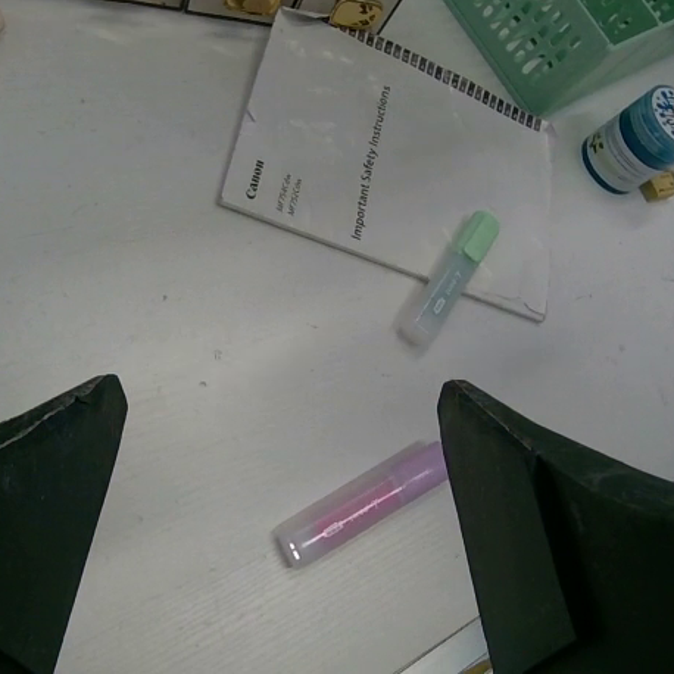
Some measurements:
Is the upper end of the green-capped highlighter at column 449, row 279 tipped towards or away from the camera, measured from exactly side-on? Away
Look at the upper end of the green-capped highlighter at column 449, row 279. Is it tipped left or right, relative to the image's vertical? Right
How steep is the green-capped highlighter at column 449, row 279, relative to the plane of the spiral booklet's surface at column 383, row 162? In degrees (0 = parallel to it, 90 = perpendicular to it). 2 deg
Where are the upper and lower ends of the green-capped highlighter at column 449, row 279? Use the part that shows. column 490, row 214 and column 410, row 342
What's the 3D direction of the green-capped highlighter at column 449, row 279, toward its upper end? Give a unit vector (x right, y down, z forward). (0.53, -0.76, 0.38)
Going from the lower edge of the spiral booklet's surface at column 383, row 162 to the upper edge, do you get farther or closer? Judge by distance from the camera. Farther
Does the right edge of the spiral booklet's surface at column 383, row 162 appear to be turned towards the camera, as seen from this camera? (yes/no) No
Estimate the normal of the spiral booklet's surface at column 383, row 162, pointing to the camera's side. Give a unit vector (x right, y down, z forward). (0.41, -0.21, -0.89)
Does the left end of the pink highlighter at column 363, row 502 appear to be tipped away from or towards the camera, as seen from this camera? Towards
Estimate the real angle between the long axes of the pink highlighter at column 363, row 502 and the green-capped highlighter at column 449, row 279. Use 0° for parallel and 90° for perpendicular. 27 deg
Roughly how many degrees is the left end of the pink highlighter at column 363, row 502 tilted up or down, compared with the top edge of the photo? 33 deg down
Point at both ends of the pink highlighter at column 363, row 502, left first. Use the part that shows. column 280, row 556 and column 445, row 450
